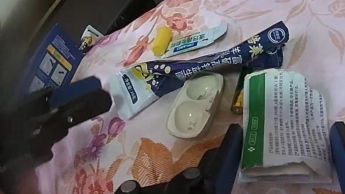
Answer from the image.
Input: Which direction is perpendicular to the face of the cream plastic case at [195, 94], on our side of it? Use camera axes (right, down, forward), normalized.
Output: [-0.54, -0.45, -0.71]
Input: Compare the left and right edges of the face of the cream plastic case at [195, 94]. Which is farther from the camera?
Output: left
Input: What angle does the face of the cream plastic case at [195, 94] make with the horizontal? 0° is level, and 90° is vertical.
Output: 8°
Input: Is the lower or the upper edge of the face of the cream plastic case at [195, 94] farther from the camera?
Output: upper
